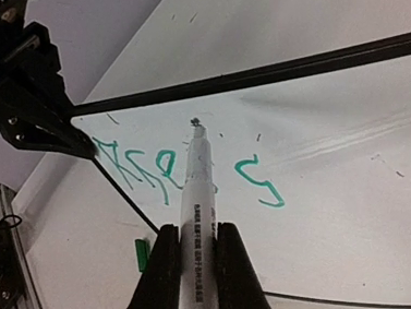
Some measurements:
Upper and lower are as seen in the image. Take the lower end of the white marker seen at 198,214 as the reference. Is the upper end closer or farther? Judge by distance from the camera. Farther.
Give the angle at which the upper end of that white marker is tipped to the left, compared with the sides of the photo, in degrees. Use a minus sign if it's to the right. -1
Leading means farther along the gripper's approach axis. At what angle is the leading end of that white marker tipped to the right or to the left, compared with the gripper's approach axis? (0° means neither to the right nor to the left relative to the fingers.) 0 degrees.
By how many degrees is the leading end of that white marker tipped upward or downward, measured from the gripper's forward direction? Down by 13 degrees.
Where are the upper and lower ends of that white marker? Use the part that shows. 199,119 and 197,308
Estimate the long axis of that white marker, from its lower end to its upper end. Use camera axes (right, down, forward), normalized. (-0.01, -0.50, 0.87)
